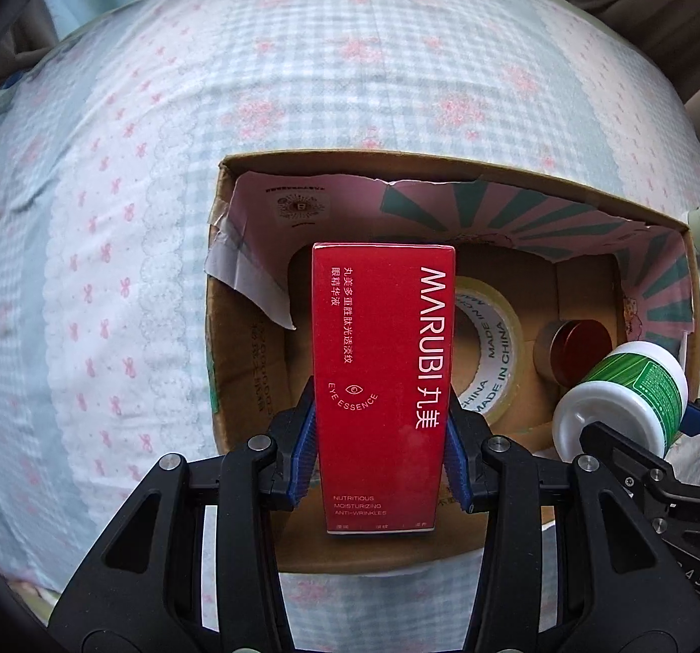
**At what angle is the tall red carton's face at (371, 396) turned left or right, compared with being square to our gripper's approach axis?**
1 degree left.

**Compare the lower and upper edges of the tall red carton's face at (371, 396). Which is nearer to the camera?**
The upper edge.

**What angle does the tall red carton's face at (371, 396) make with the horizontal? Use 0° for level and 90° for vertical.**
11 degrees.

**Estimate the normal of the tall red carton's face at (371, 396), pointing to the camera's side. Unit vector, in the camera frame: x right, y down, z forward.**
x=-0.09, y=0.14, z=-0.99

